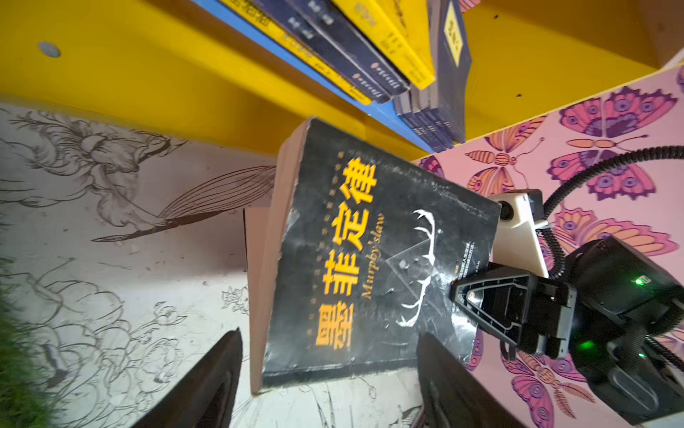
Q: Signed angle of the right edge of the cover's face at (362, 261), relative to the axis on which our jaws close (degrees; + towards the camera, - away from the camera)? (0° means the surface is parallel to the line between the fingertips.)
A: -31
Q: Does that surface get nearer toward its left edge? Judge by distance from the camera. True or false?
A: true
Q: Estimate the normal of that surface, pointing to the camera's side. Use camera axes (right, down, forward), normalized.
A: [0.57, 0.06, -0.82]
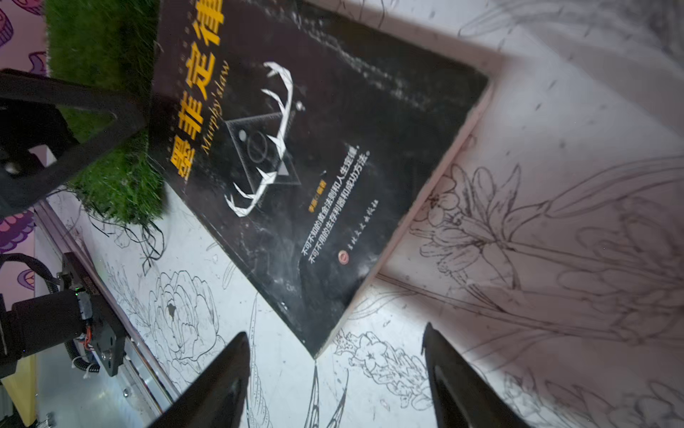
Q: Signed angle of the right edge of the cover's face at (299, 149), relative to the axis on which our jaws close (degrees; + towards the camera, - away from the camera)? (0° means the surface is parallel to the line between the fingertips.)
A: 31
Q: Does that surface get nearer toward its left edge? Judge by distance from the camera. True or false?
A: false
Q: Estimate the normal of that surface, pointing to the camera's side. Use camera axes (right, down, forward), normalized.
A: [-0.49, 0.12, -0.86]
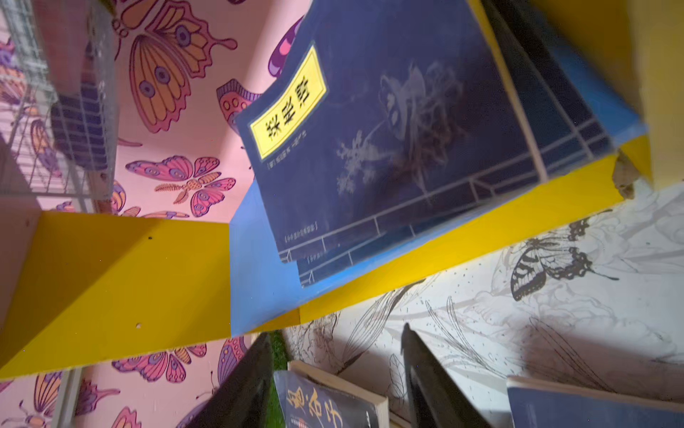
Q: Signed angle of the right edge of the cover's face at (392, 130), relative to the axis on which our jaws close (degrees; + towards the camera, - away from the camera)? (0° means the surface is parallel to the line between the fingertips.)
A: 48
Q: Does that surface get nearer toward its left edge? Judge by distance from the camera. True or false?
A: false
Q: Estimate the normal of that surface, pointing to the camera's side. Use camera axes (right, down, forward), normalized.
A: [-0.72, 0.14, -0.68]
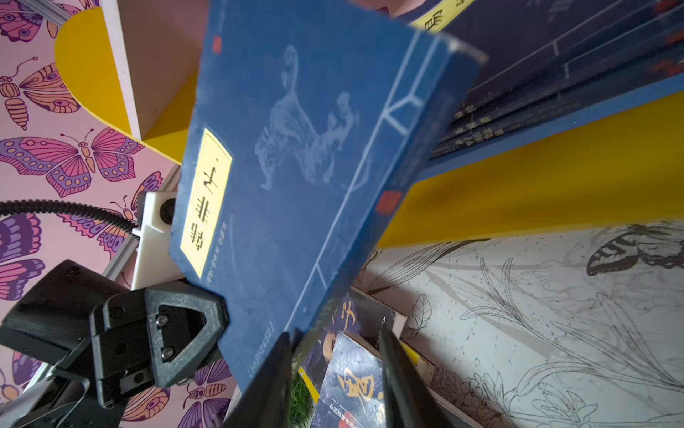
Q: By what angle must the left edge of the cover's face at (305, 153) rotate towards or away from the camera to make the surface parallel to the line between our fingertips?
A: turn it towards the camera by 42 degrees
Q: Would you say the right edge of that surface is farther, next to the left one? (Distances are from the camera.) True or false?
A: false
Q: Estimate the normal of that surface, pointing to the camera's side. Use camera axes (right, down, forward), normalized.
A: [-0.64, 0.17, -0.75]
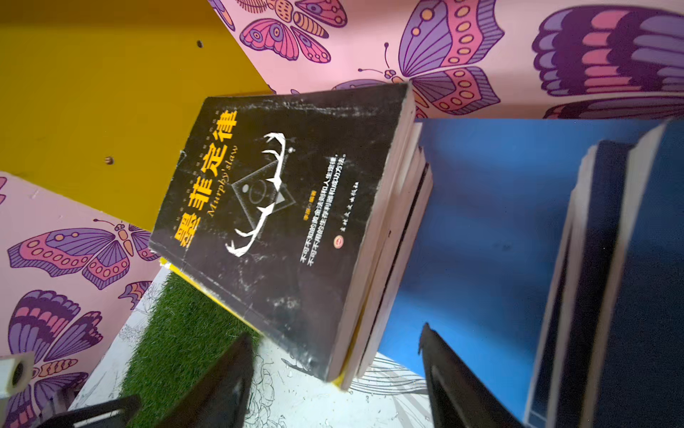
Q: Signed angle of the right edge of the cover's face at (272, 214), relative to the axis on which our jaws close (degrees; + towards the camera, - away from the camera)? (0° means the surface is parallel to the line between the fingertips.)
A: 29
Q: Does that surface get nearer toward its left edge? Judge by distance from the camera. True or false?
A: false
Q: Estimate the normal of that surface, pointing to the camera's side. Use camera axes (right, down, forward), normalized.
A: [-0.46, -0.21, -0.86]
